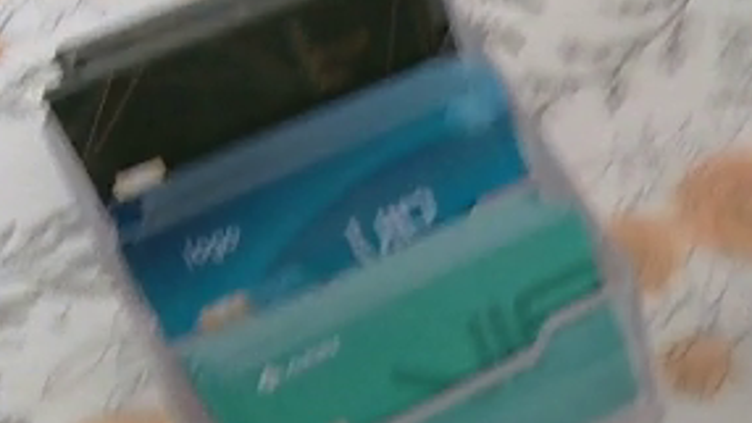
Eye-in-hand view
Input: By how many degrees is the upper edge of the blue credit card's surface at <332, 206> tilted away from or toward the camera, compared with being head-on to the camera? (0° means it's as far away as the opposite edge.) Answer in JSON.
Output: {"direction": "toward", "degrees": 12}
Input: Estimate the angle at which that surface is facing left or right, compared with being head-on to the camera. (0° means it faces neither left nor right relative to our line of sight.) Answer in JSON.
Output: {"direction": "right", "degrees": 13}
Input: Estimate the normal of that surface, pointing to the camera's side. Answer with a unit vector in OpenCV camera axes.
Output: [0.26, 0.20, -0.95]
